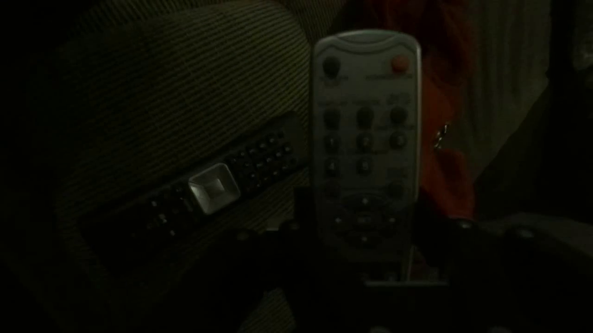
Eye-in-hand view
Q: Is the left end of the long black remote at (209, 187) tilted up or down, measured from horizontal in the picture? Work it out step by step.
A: Ends: left (94, 253); right (306, 131)
Result: down
